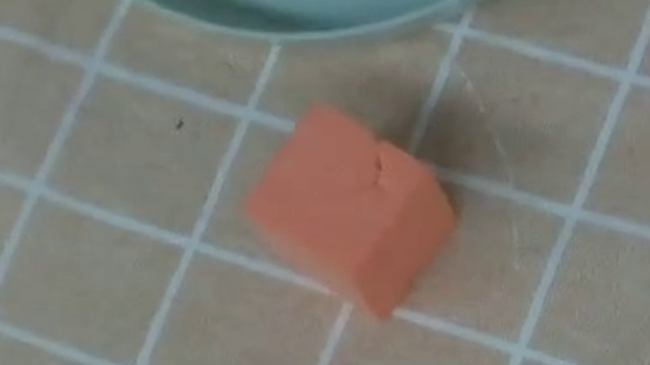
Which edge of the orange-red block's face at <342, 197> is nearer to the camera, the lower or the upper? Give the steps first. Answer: Normal (right, down, forward): (-0.27, -0.35, -0.89)
Result: lower
